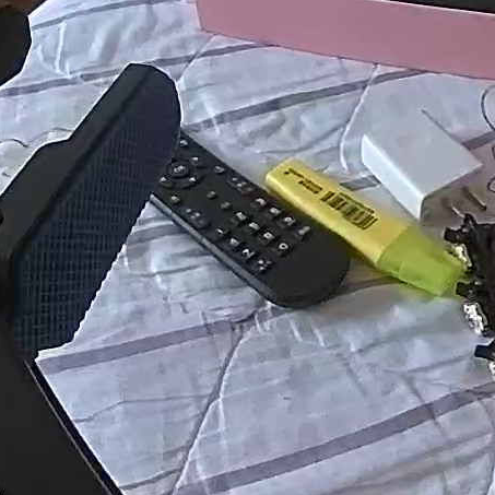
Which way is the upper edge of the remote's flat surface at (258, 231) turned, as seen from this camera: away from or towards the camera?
away
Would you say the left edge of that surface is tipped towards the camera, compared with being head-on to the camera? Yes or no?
no
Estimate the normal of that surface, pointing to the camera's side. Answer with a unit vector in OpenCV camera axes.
(-0.14, -0.61, -0.78)
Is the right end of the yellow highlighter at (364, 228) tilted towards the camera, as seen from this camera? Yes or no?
yes
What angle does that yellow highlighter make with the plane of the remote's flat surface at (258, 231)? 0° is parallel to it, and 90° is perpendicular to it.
0°
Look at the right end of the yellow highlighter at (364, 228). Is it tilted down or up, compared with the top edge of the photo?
down
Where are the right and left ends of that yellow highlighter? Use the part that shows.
(458, 286) and (274, 164)
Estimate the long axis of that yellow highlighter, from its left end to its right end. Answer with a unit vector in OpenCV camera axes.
(0.63, 0.55, -0.54)
